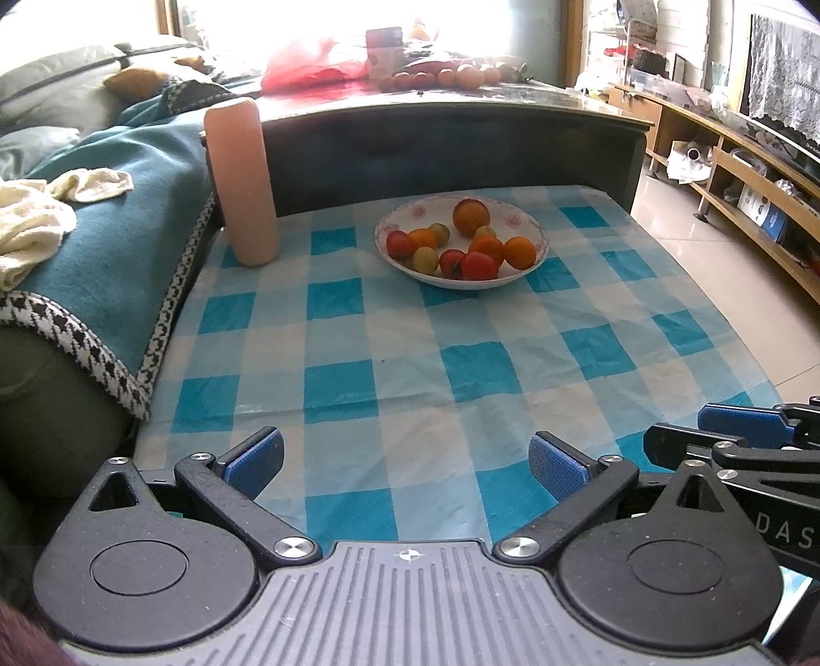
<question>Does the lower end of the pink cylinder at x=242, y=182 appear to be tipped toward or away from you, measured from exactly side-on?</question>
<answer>away</answer>
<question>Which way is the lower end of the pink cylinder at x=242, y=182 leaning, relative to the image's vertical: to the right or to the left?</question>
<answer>right</answer>
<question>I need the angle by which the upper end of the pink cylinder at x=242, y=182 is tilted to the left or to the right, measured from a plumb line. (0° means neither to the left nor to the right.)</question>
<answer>4° right</answer>
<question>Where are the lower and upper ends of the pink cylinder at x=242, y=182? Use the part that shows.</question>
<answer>x=260, y=264 and x=228, y=100</answer>
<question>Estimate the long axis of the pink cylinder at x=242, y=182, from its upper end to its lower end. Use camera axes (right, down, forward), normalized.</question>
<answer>[-0.01, 0.73, 0.69]</answer>
